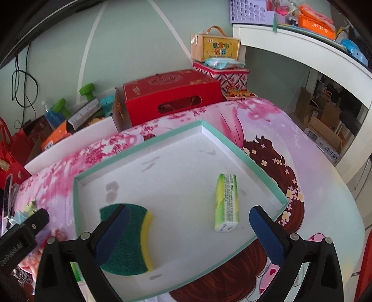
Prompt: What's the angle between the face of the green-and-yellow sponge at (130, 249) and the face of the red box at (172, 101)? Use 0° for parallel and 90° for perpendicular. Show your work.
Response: Normal (right, down, forward): (-0.06, -0.70, -0.71)
Other normal: (0.37, 0.34, -0.87)
Result: 69 deg

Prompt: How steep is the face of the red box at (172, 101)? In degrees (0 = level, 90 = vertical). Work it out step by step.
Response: Normal (right, down, forward): (0.37, 0.34, -0.87)
Up: (-0.08, -0.69, -0.72)
Result: 69 deg

